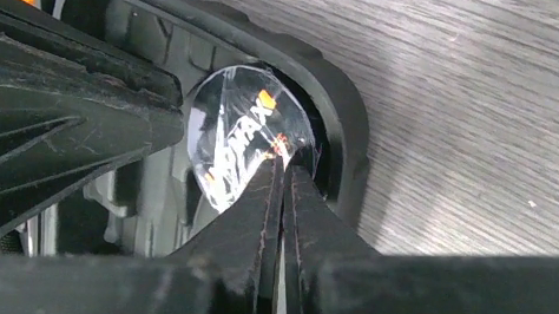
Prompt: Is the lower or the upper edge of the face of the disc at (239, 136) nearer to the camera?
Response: upper

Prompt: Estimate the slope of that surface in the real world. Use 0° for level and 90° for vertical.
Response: 5 degrees

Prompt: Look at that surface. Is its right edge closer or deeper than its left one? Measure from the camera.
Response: closer

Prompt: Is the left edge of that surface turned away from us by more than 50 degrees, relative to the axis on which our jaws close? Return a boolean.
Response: false

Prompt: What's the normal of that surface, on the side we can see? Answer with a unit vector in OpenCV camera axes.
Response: [-0.58, 0.20, -0.79]

